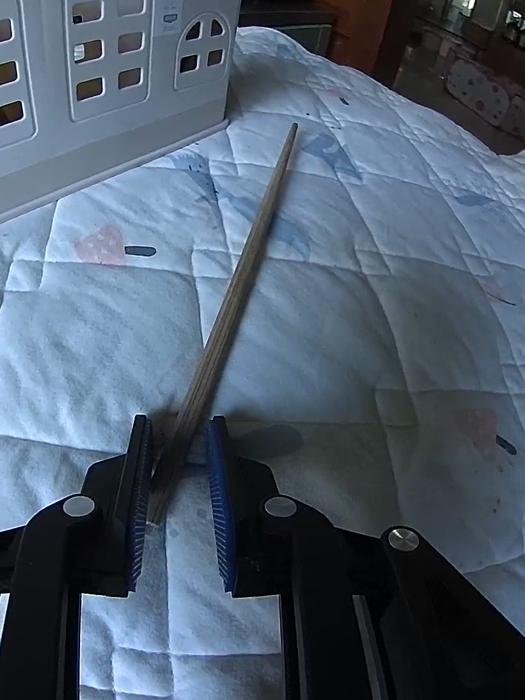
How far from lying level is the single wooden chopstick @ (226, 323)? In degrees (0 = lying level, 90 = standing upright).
0°.
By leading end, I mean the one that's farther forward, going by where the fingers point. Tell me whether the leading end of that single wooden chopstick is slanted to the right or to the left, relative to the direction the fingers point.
To the right.
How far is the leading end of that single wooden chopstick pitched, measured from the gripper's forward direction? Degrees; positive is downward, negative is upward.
-39
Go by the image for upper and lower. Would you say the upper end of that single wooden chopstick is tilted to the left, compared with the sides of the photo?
No.
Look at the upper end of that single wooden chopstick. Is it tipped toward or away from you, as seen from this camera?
Away from me.
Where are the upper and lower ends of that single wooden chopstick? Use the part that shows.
(296, 123) and (147, 521)
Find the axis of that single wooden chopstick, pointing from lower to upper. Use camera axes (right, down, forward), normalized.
x=0.23, y=-0.79, z=0.56
